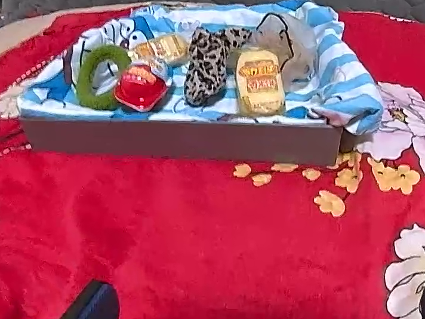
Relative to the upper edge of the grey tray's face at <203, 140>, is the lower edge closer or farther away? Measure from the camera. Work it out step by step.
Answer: Normal (right, down, forward): [-0.22, 0.58, -0.78]
Result: Farther away
